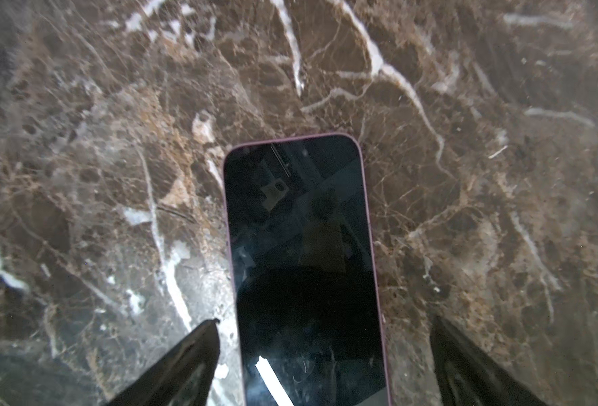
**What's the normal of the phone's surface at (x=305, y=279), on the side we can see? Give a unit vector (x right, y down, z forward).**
(-0.10, -0.04, -0.99)

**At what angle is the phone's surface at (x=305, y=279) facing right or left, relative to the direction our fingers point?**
0 deg

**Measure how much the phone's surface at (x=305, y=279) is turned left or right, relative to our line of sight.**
4 deg left

